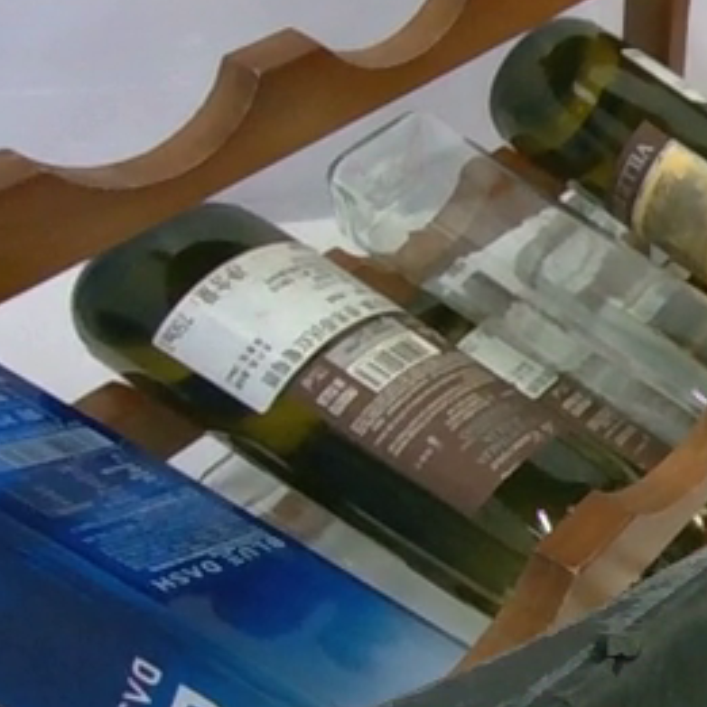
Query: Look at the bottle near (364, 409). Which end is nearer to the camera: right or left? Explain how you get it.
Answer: Ends: right (569, 554); left (119, 238)
Axis, left to right (right, down, forward): [0.70, 0.58, -0.42]
Result: the right end
